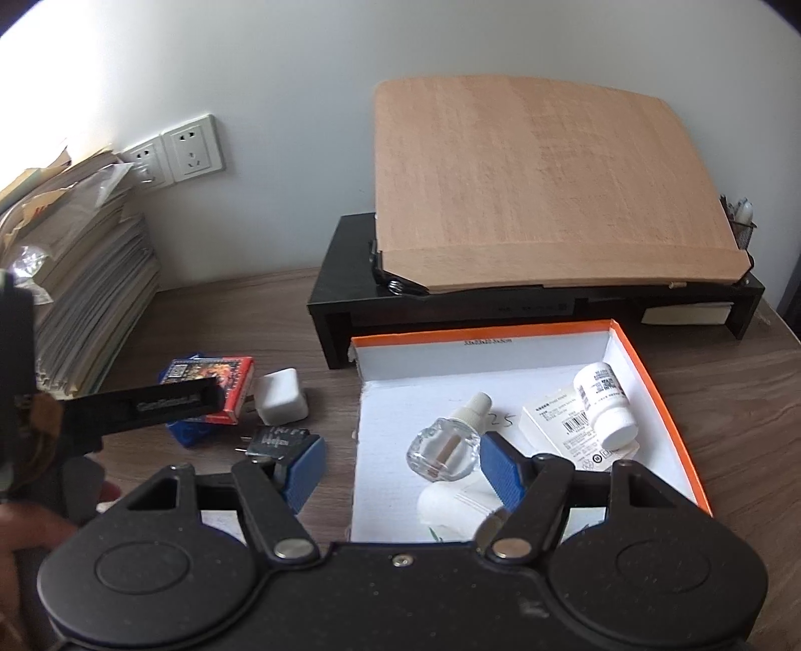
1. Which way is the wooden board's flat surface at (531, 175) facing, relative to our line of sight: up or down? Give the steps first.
Normal (right, down, forward): x=-0.10, y=-0.27, z=-0.96
Result: up
